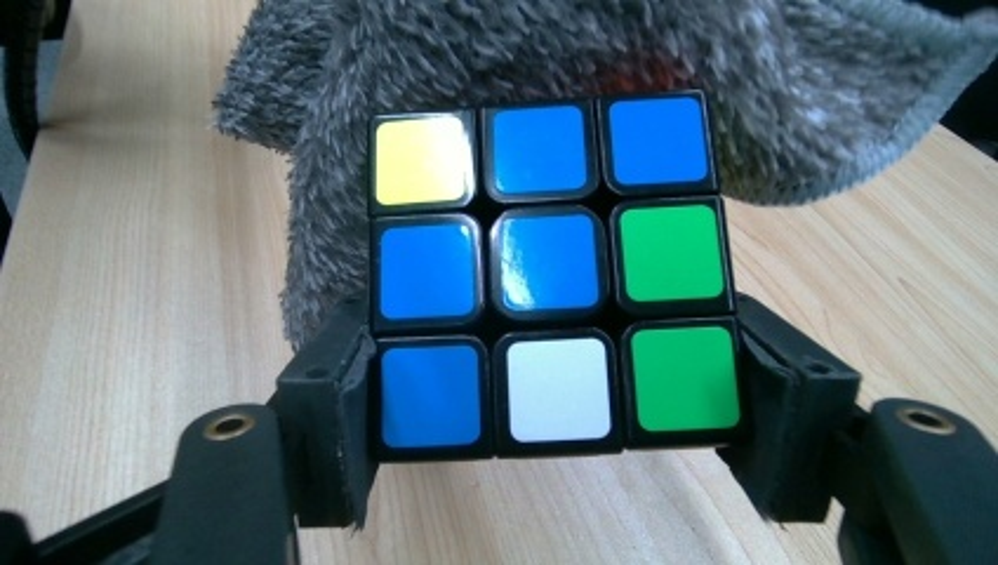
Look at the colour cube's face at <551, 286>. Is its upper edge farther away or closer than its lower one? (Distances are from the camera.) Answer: Farther away
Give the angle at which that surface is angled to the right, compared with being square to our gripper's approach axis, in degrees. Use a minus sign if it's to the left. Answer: -5
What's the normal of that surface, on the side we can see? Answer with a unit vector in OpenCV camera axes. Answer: x=-0.06, y=-0.16, z=-0.99
